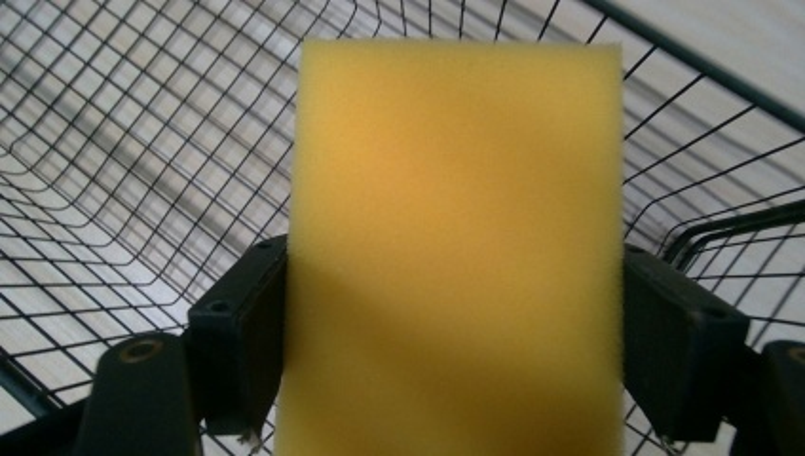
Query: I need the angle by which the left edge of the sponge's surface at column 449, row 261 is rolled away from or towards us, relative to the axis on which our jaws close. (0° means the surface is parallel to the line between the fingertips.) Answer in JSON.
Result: {"direction": "away", "degrees": 1}
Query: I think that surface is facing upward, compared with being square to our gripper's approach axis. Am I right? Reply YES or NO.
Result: YES
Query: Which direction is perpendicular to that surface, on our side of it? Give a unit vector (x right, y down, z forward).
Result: [-0.02, -0.05, -1.00]
